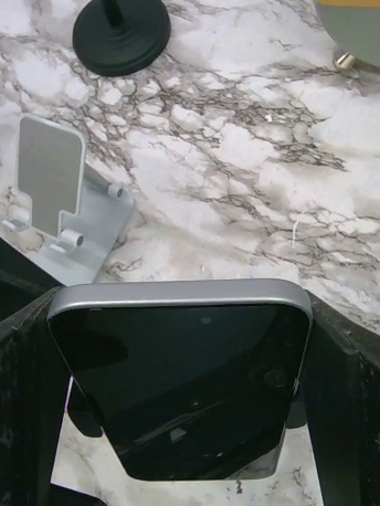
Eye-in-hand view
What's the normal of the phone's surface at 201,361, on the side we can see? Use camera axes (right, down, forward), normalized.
(-0.01, 0.69, -0.73)
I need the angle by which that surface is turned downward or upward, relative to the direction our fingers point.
8° up
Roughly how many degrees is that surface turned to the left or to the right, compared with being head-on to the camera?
1° right
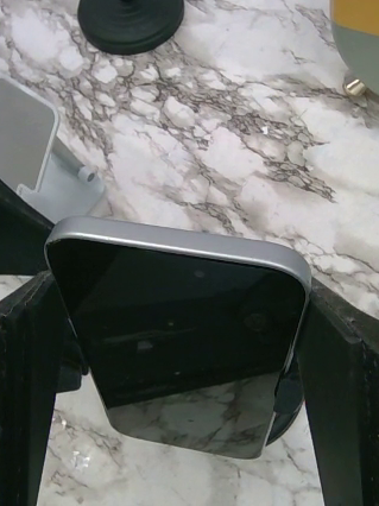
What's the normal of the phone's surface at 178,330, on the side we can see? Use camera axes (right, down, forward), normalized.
(-0.16, 0.73, -0.67)
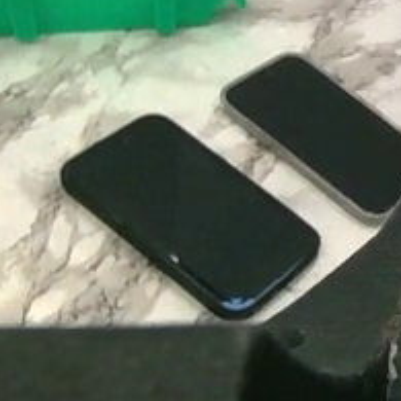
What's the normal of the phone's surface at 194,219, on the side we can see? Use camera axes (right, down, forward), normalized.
(-0.01, -0.61, -0.80)
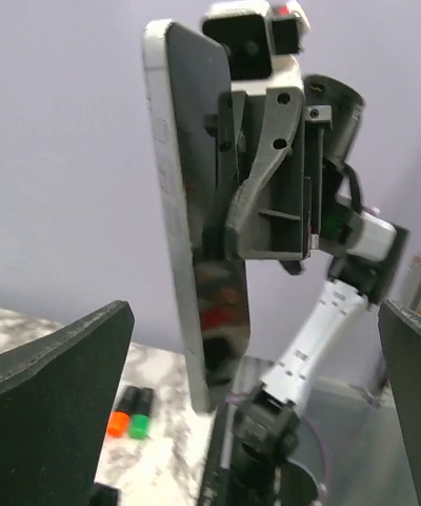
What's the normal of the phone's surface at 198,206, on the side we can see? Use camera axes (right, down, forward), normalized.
(0.93, 0.00, -0.37)
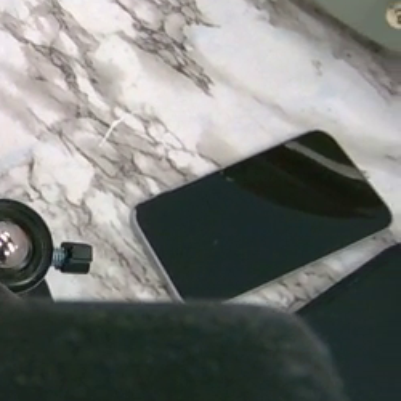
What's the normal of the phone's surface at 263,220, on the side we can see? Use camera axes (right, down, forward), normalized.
(0.38, -0.34, -0.86)
